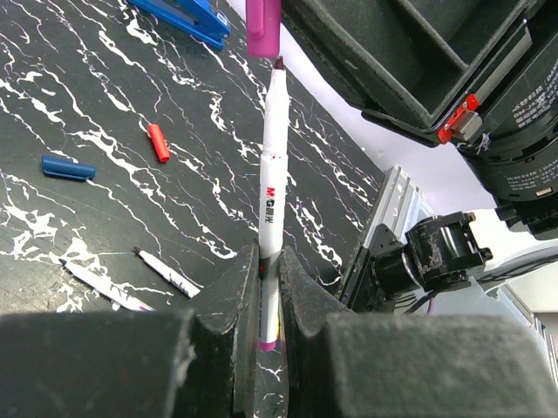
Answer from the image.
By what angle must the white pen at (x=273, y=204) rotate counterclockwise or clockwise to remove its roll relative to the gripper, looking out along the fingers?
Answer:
turn it counterclockwise by 2°
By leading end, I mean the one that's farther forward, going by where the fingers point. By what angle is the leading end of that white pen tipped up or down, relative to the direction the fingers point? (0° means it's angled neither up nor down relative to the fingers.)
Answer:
up by 67°
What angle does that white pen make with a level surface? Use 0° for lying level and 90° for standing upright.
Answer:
46°
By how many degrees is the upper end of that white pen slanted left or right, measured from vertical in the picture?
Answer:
right by 2°
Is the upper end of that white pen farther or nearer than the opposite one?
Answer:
nearer
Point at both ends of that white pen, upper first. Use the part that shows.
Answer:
(x=279, y=56) and (x=266, y=350)
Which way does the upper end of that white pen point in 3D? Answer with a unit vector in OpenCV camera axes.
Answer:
x=0.05, y=-0.90, z=-0.44
